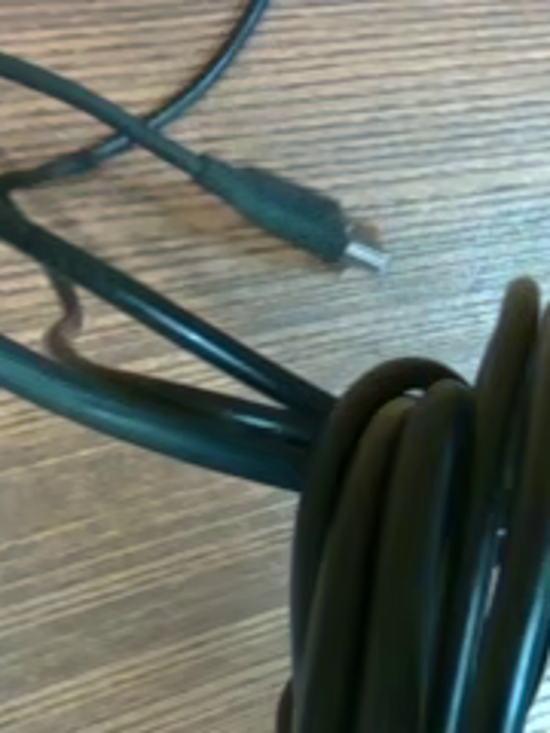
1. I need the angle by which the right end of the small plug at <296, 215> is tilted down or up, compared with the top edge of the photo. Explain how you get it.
Ends: right <386, 264>; left <203, 165>
Result: 28° down.
